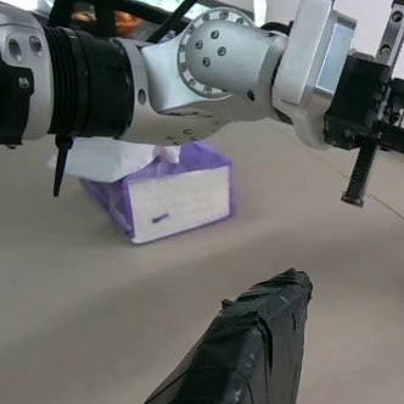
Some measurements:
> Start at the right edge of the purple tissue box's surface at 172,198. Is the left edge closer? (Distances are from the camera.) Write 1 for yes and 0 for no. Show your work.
Normal (right, down, forward): (0.44, 0.34, -0.83)
Result: 1
